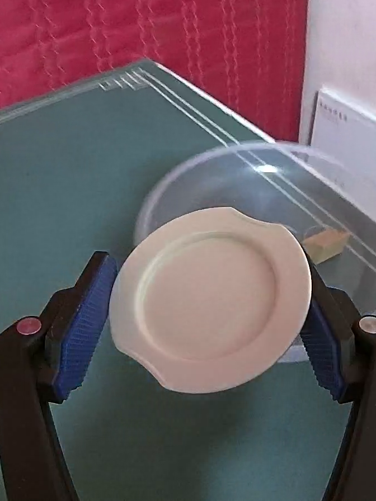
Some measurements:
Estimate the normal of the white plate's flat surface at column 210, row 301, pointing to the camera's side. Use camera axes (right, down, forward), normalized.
[-0.29, -0.45, -0.85]
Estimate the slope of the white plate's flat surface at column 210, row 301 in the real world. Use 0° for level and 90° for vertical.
15°
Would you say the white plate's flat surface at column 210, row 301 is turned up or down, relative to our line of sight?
up
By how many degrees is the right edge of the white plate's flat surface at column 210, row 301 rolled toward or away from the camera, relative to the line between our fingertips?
15° toward
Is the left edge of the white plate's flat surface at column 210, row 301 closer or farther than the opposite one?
farther
